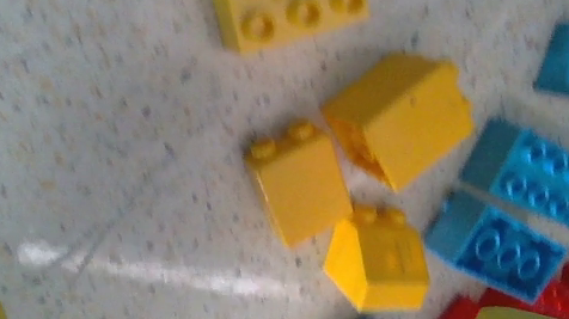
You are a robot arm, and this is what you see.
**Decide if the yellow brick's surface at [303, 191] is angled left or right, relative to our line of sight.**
right

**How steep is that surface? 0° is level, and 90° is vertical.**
1 deg

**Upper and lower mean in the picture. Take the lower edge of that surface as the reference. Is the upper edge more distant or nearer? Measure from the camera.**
nearer

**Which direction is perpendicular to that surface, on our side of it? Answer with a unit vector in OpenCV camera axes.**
(0.37, 0.31, -0.88)

